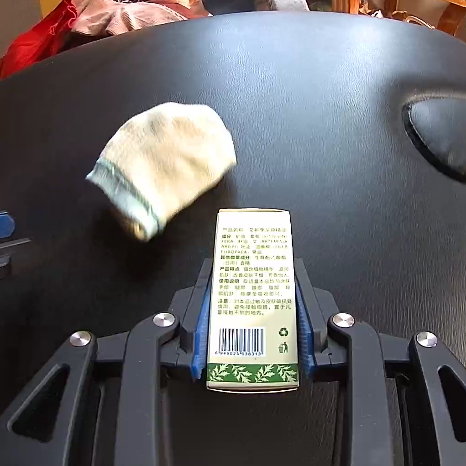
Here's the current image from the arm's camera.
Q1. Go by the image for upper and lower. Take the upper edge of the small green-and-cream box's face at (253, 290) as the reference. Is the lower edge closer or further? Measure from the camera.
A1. closer

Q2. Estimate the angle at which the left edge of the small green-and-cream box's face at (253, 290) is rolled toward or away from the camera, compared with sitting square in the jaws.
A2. away by 2 degrees

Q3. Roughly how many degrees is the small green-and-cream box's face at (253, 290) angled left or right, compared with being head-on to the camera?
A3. left by 2 degrees

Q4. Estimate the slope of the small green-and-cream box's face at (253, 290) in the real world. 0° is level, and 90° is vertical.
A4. 3 degrees

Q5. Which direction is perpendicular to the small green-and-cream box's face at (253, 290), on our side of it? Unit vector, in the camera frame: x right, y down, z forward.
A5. (-0.09, -0.50, -0.86)

